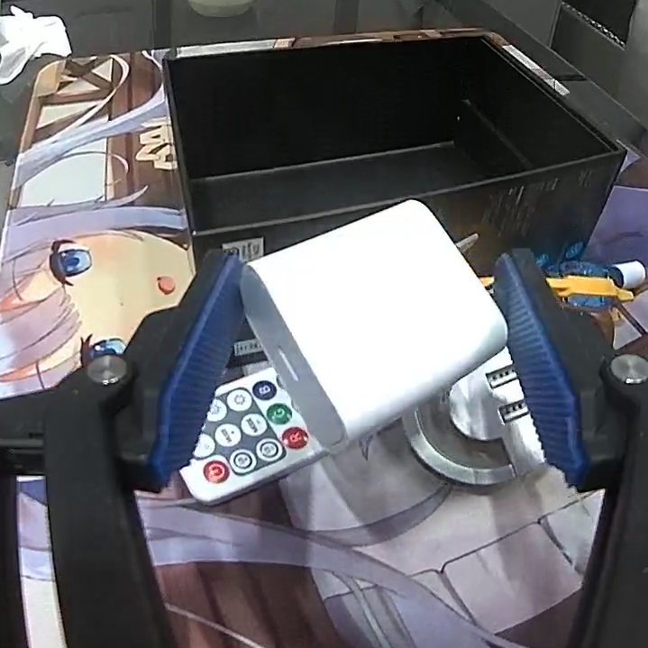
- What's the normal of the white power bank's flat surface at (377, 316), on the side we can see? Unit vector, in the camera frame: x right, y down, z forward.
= (0.16, -0.29, -0.94)
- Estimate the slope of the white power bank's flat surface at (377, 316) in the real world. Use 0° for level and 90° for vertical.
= 21°.
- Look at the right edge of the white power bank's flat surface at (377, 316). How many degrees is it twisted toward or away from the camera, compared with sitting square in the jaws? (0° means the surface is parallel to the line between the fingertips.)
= Away by 13°.
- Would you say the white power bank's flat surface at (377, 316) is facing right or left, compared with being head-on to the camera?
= Right.
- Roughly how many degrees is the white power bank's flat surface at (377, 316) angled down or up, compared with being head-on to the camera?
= Up by 18°.
